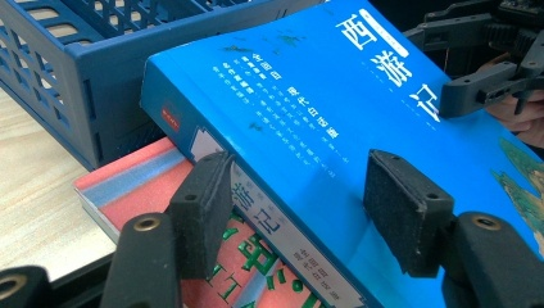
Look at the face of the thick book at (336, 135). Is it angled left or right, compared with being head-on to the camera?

right

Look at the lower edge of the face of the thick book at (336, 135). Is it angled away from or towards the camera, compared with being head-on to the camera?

towards

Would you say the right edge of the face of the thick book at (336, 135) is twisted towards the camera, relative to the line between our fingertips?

nope

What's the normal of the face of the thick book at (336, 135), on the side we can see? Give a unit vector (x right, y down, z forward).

x=0.36, y=-0.50, z=-0.79

